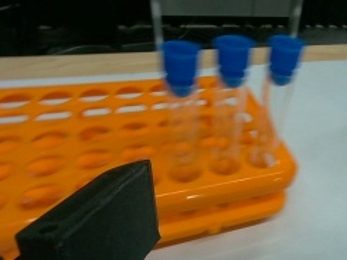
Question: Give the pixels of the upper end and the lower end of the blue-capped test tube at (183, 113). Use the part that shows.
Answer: (180, 40) and (186, 181)

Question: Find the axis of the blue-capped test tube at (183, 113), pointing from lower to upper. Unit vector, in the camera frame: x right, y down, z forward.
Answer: (-0.04, -0.75, -0.66)

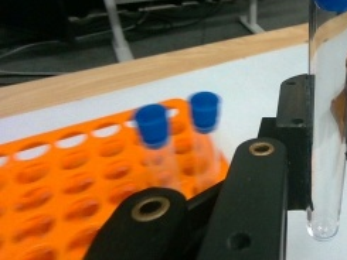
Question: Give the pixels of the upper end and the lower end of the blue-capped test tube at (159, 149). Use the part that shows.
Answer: (148, 105) and (170, 193)

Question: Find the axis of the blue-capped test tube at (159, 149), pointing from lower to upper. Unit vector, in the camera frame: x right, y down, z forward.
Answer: (-0.15, -0.75, -0.65)

